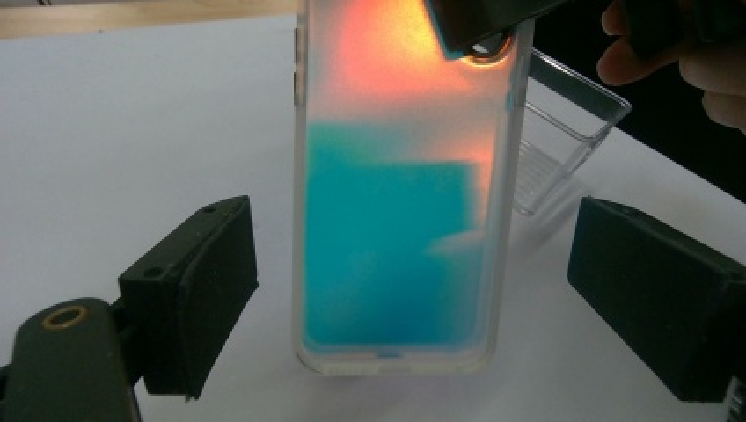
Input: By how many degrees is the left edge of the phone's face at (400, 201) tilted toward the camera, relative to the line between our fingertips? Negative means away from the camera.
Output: 2
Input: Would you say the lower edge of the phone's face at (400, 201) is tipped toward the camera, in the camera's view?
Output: No
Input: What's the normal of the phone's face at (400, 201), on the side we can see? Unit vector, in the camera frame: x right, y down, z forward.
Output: (0.04, 0.17, -0.98)
